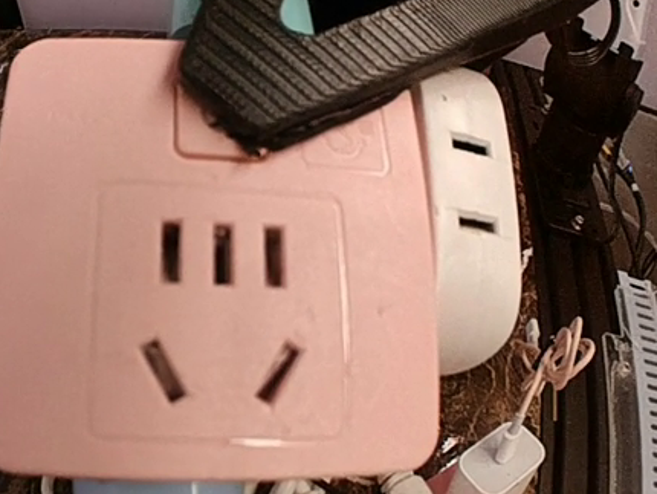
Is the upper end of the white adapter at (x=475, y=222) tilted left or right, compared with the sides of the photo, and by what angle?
Left by 3 deg.

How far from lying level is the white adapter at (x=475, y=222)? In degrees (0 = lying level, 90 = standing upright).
32 deg.

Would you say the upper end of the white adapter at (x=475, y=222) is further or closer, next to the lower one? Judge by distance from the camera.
Further.

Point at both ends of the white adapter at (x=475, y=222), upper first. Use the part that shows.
(x=458, y=70) and (x=476, y=375)

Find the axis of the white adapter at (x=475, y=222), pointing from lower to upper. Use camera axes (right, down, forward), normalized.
(0.00, -0.99, 0.16)

